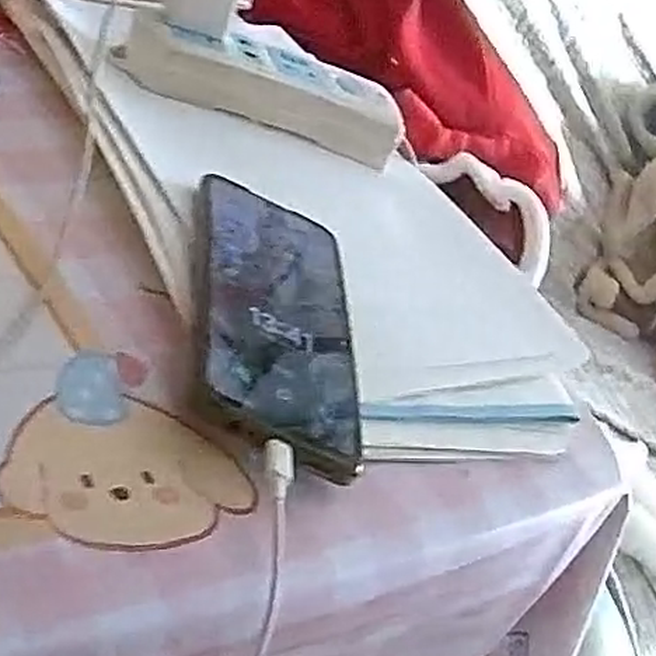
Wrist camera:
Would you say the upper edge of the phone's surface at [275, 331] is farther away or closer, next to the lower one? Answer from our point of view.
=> farther away
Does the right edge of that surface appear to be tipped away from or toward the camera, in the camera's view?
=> away from the camera
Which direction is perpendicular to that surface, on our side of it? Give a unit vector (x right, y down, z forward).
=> x=0.50, y=-0.71, z=-0.50
